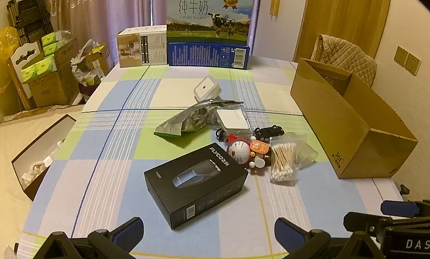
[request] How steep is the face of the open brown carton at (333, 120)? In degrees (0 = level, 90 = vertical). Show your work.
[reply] Normal (right, down, forward): x=-1.00, y=0.01, z=-0.06
Up: x=0.07, y=-0.78, z=-0.62
Result: 87°
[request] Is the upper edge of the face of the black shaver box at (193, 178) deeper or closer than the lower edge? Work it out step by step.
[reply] Normal (right, down, forward): x=0.09, y=-0.78, z=-0.61
Result: Deeper
